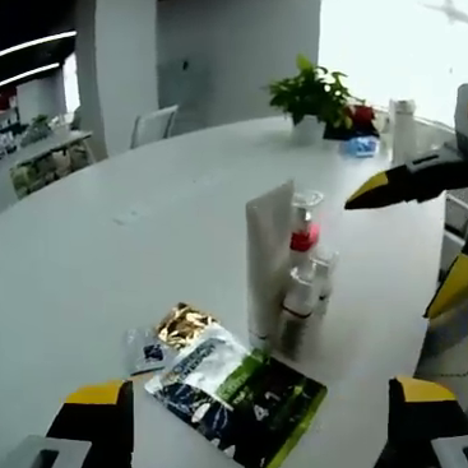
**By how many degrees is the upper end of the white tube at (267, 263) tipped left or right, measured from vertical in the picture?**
Right by 4 degrees

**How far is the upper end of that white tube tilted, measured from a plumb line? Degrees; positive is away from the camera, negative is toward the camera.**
4

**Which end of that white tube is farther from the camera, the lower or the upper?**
Lower

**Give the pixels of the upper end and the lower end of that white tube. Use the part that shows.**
(273, 178) and (260, 347)

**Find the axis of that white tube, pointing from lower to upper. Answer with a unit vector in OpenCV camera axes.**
x=-0.01, y=-0.88, z=-0.48

